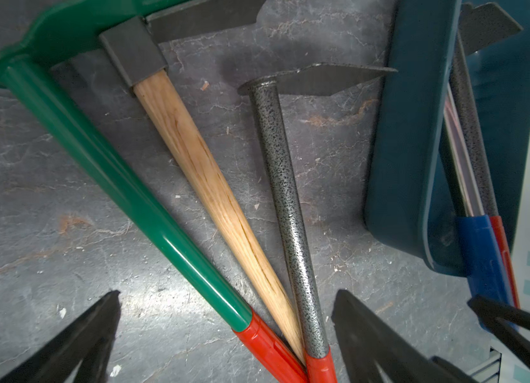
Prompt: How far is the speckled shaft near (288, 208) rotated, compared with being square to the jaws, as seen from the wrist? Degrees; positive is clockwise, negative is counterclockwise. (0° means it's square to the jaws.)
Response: -15

